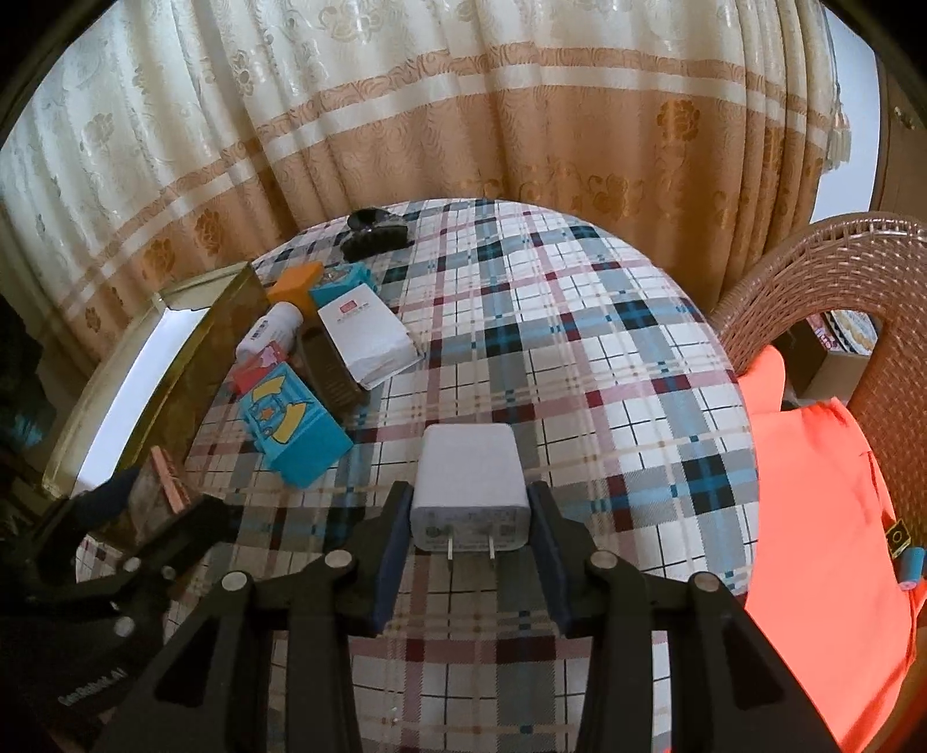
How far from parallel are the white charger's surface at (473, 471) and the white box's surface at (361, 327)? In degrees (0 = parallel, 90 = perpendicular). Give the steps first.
Normal (right, down, forward): x=-0.03, y=-0.87, z=-0.49
Other normal: x=-0.19, y=-0.65, z=-0.74
Result: 21°.
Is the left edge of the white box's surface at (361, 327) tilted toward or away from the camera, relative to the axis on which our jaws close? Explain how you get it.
Normal (right, down, forward): x=-0.19, y=-0.65, z=-0.74
Line between the fingertips: x=1.00, y=0.00, z=-0.01
Result: Away.
